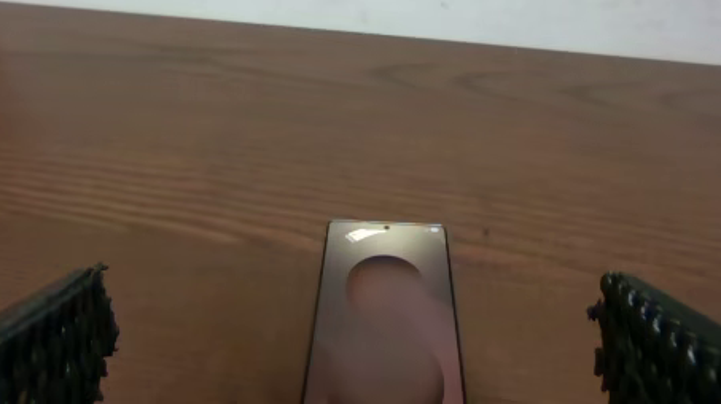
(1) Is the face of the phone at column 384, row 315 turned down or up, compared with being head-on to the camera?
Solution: up
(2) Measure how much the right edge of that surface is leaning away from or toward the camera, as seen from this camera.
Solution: away from the camera by 6 degrees
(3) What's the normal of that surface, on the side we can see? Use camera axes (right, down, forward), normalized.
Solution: [0.05, -0.74, -0.67]
